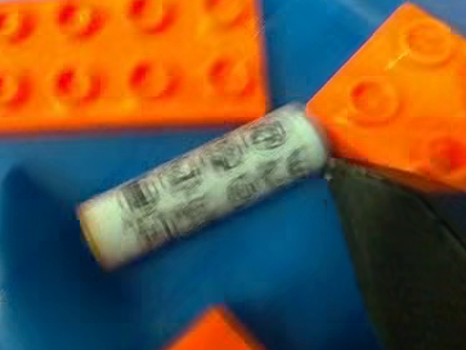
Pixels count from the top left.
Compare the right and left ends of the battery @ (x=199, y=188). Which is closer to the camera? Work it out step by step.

Ends: right (x=320, y=129); left (x=87, y=243)
Axis, left to right (right, down, forward): (0.87, -0.45, 0.20)
Result: left

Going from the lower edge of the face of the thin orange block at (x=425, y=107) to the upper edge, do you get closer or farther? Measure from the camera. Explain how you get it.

Normal (right, down, forward): (0.10, -0.15, -0.98)
Result: farther

